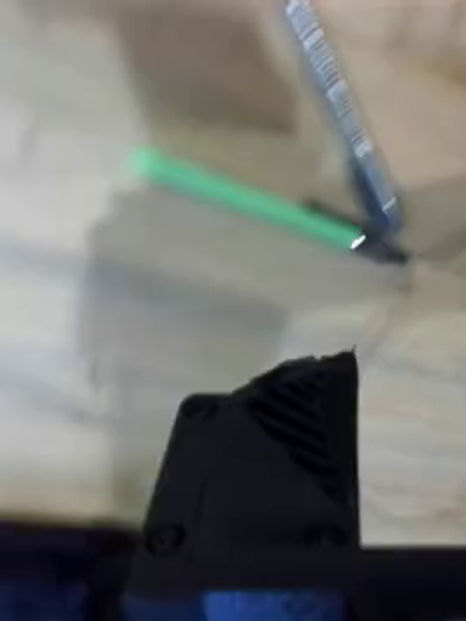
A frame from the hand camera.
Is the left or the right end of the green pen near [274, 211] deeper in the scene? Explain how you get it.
Ends: right [406, 259]; left [130, 158]
Axis, left to right (right, down, forward): [0.93, 0.27, 0.27]
Result: The right end
